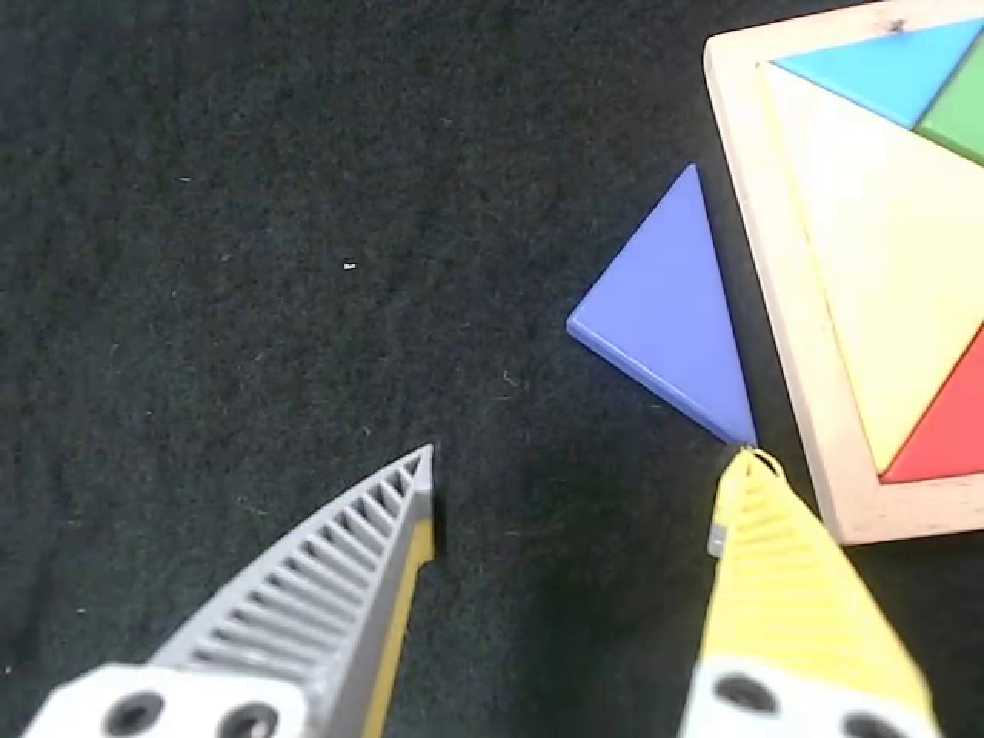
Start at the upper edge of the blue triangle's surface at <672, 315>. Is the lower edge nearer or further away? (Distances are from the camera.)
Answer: nearer
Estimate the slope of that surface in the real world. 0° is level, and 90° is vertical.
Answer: 1°
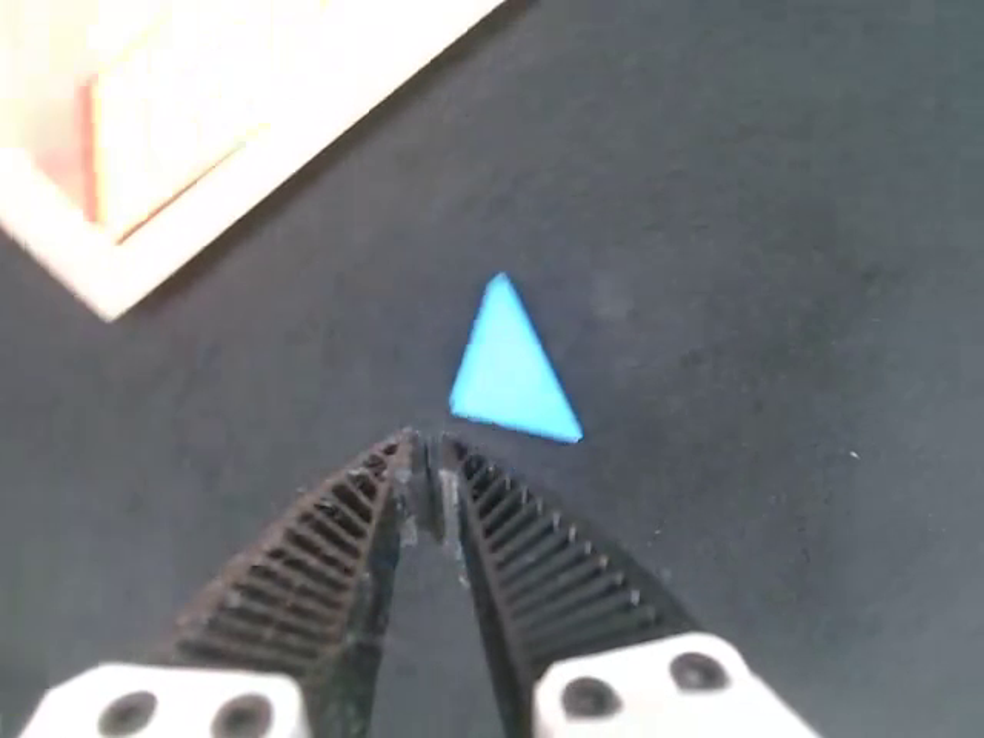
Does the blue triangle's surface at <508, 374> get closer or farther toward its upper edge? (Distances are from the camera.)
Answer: closer
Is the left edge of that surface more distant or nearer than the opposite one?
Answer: nearer
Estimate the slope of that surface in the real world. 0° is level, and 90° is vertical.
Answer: 0°
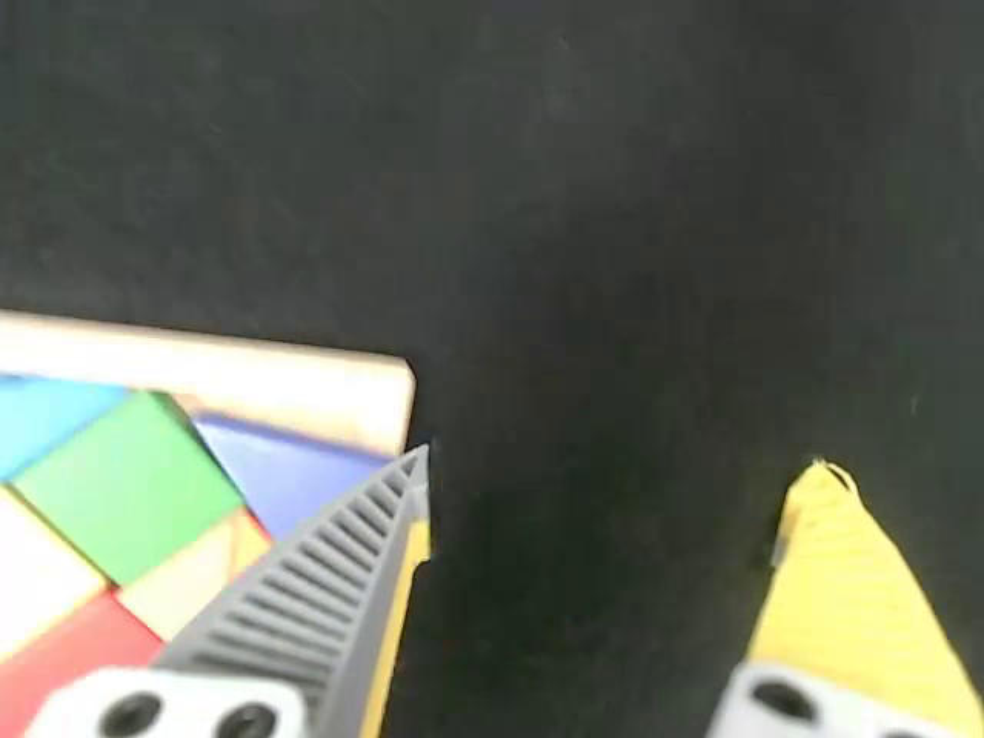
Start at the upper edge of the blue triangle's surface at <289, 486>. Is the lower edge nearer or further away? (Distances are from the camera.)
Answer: further away
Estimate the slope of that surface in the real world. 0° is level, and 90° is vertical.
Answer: 5°
